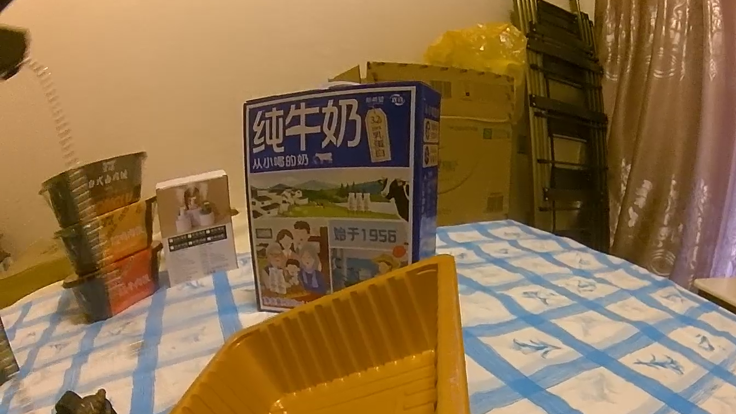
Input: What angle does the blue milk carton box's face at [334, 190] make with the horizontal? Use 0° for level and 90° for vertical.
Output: 89°
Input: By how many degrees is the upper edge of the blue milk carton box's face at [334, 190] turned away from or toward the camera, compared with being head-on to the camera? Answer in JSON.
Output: {"direction": "toward", "degrees": 7}
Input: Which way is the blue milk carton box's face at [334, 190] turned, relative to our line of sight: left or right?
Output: left
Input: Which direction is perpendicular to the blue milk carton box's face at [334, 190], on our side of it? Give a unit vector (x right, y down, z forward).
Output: x=-0.37, y=0.14, z=-0.92
